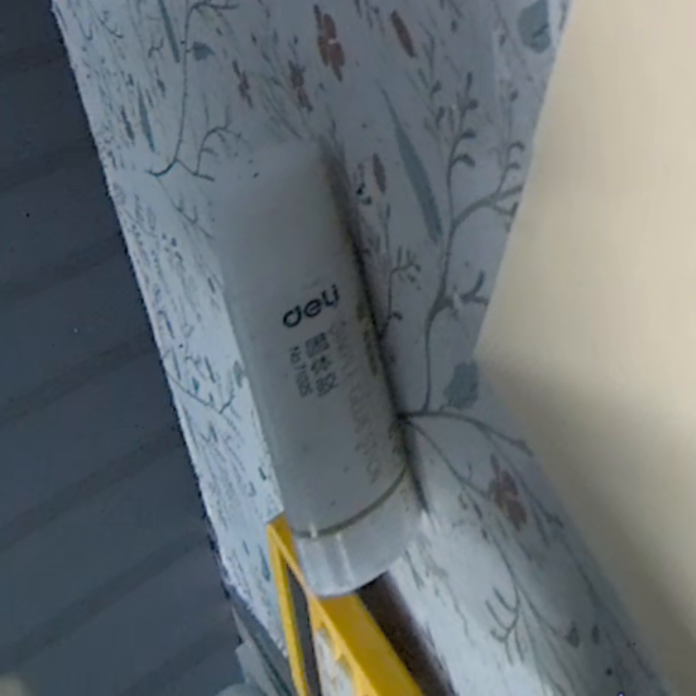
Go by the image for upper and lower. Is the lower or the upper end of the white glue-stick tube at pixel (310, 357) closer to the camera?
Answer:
Upper.
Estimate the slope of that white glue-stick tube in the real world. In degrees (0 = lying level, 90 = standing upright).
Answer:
2°.
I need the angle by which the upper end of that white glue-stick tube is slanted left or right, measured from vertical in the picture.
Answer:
13° left.
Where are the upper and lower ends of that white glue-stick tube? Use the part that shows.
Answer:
(262, 149) and (362, 584)
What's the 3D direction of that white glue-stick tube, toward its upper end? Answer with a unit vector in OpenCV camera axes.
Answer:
(-0.30, -0.86, -0.41)
